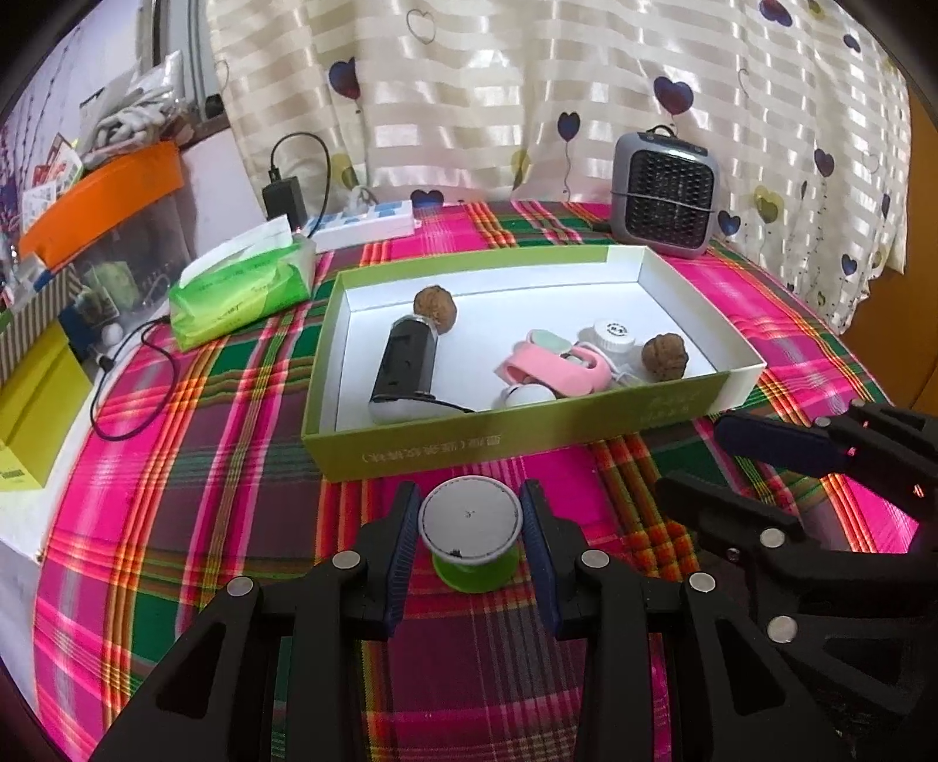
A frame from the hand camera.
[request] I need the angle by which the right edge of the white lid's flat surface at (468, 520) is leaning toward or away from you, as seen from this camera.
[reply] 2 degrees toward me
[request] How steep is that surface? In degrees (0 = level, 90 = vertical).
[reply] 4 degrees
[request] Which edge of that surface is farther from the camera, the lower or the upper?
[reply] the upper edge
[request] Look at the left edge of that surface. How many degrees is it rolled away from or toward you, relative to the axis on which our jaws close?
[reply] 2 degrees away from me
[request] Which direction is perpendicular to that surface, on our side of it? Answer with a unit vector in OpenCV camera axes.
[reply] x=-0.03, y=-0.68, z=-0.73
